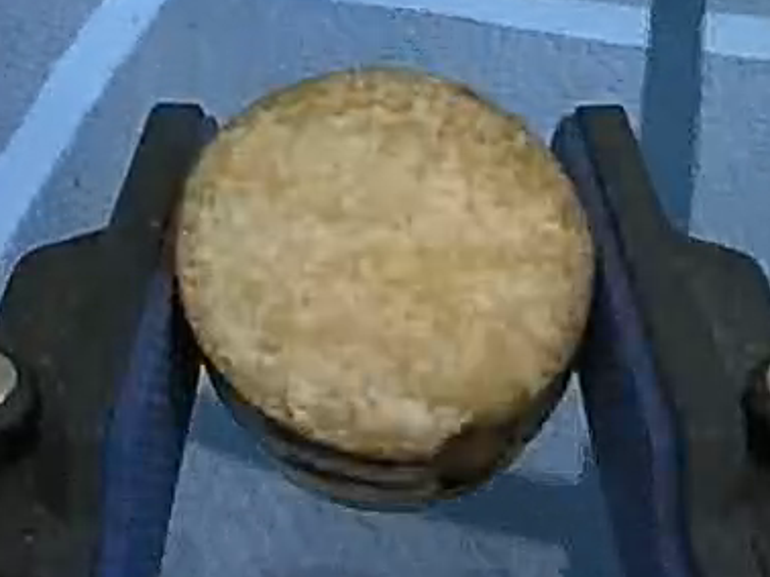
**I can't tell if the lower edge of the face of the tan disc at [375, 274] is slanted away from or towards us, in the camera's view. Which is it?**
towards us

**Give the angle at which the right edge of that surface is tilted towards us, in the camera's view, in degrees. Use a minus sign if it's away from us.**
-5

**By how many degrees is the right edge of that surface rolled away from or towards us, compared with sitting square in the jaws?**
3° away from us

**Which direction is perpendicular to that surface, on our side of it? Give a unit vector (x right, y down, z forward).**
[0.08, -0.33, -0.94]

